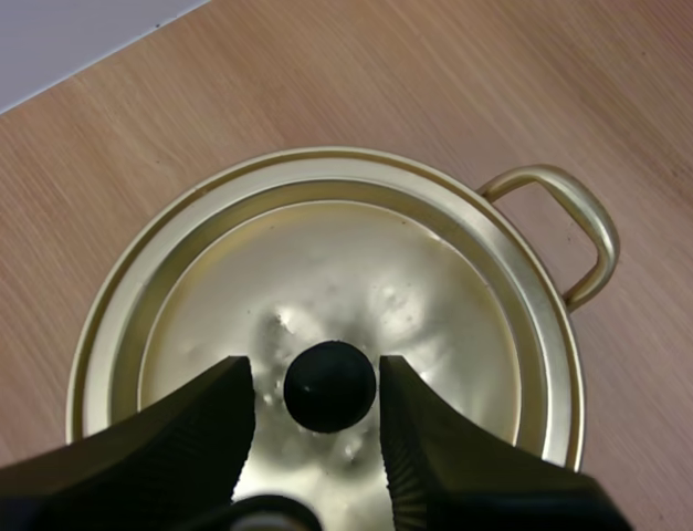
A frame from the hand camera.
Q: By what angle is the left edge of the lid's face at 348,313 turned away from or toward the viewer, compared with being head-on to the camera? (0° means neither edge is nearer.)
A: 2° away from the viewer
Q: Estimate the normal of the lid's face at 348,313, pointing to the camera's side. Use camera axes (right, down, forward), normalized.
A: x=-0.04, y=-0.24, z=-0.97
